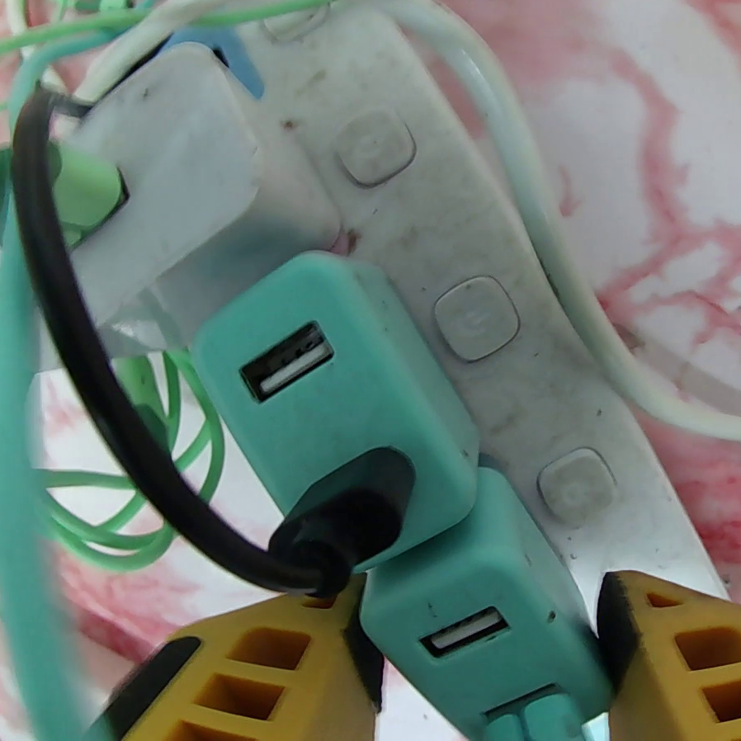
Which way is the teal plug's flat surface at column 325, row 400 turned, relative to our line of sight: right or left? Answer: left
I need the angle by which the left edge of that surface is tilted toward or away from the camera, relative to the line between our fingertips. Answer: toward by 1 deg
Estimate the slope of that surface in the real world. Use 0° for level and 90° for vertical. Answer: 2 deg
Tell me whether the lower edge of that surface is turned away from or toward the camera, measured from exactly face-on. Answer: away
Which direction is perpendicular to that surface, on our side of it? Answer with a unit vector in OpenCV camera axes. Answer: [-0.13, 0.10, -0.99]
